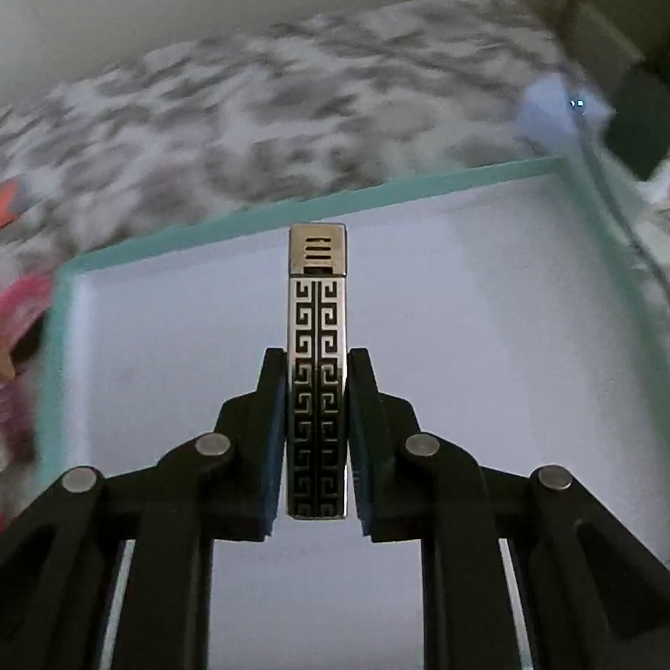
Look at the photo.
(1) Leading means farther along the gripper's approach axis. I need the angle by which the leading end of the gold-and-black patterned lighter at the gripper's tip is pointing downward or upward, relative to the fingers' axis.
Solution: 58° upward
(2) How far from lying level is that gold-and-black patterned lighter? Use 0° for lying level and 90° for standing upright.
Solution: 15°
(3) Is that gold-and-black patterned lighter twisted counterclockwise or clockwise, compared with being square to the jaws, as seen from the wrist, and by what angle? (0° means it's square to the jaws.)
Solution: 0°
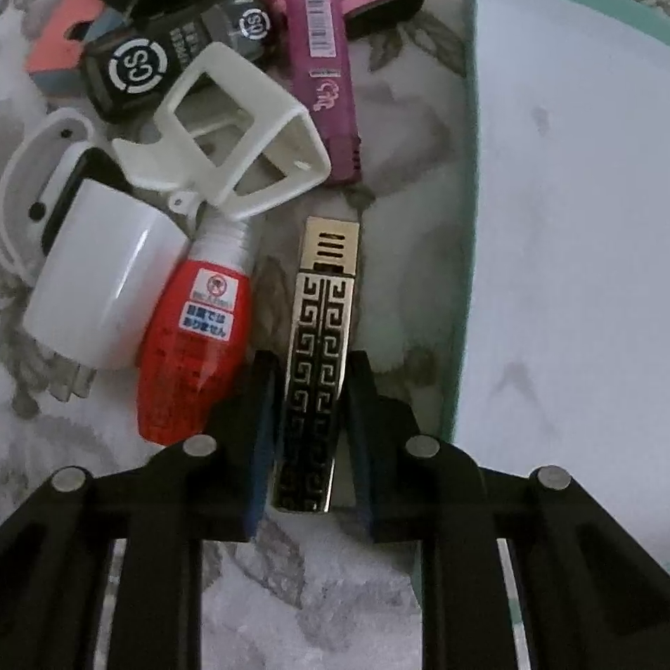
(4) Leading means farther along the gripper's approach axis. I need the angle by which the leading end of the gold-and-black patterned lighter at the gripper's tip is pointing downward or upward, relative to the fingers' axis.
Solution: 60° upward
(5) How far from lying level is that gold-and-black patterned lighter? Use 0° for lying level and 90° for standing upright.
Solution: 1°
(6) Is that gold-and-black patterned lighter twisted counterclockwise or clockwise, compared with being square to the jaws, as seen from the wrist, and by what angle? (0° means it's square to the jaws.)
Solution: 8° clockwise
